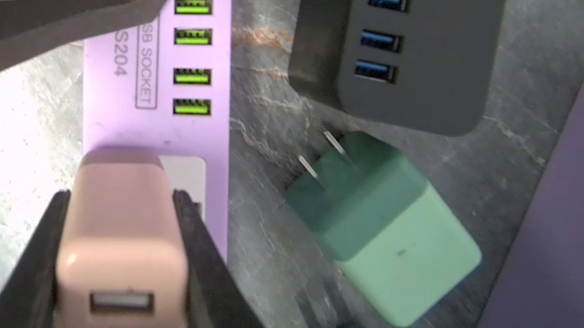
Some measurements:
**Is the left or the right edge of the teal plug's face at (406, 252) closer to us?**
left

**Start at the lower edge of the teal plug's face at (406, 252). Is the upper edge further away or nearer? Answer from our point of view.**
nearer

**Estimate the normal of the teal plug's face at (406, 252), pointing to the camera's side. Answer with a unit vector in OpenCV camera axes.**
x=0.43, y=0.37, z=-0.82

